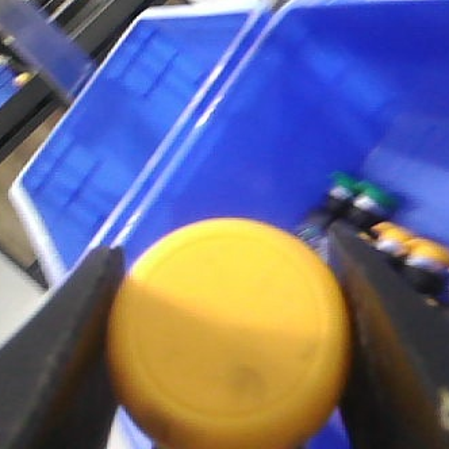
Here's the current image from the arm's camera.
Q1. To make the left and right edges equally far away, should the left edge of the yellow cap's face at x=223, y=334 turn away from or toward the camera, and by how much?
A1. turn it 1° away from the camera

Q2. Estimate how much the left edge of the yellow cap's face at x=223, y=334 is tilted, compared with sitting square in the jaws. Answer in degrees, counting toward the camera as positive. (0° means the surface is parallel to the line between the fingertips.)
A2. 2

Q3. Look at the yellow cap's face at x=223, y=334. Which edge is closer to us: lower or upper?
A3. lower

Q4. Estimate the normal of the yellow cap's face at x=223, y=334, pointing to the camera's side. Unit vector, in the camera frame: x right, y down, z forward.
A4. x=0.02, y=-0.44, z=-0.90

